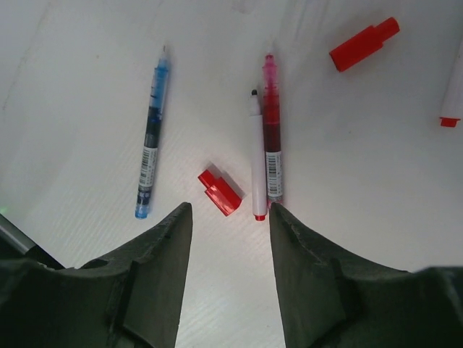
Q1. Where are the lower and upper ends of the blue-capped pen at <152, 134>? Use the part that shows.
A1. <141, 218> and <164, 46>

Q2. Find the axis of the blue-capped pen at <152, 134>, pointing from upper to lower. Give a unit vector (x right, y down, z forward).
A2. (-0.22, 0.92, 0.32)

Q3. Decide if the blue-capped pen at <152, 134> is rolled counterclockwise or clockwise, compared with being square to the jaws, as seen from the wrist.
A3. clockwise

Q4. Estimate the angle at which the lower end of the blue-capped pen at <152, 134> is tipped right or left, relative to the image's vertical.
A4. 8 degrees left

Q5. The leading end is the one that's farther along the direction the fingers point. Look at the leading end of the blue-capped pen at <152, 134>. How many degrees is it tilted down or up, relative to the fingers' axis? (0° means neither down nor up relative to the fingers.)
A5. 58 degrees up

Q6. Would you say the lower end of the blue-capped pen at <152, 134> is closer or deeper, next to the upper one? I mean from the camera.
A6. deeper

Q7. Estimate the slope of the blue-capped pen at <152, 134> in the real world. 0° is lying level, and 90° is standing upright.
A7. 2 degrees

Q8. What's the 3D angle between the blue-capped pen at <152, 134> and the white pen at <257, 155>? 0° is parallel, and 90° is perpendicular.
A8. 17 degrees

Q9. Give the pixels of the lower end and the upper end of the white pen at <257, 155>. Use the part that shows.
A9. <261, 220> and <254, 89>

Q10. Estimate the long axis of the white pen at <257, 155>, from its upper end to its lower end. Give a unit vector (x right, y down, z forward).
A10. (0.07, 0.96, 0.26)

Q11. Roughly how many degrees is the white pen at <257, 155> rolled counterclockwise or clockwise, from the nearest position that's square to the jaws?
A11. 5 degrees counterclockwise

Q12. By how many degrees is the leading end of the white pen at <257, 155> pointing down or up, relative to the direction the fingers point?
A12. 54 degrees up

